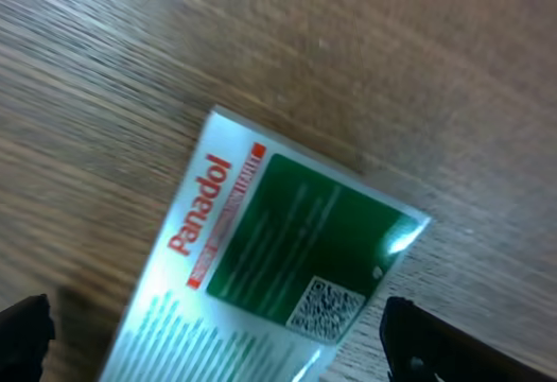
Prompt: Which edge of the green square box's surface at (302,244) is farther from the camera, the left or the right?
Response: right

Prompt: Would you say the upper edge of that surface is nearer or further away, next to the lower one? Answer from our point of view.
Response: nearer

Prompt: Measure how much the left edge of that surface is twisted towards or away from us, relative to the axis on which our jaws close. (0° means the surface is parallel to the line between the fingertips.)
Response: 1 degree away

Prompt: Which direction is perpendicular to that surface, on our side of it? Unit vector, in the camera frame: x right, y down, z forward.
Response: (0.15, 0.25, -0.96)

